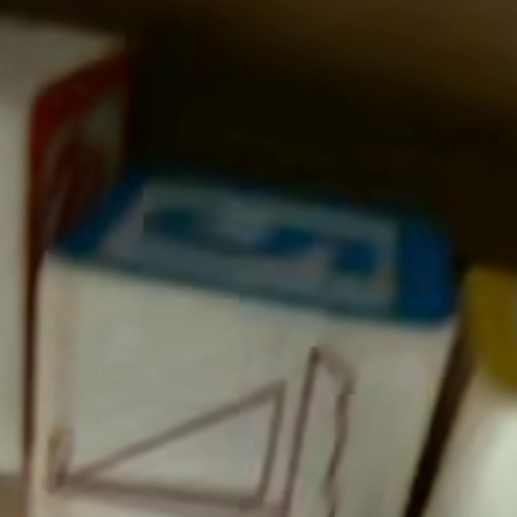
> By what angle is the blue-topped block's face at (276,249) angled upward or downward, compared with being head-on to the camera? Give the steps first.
Normal (right, down, forward): [0.17, -0.93, -0.32]
Result: 72° upward
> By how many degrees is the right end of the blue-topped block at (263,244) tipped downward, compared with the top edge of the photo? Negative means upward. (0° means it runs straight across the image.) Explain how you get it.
Ends: right (459,286); left (64,202)
Result: 12
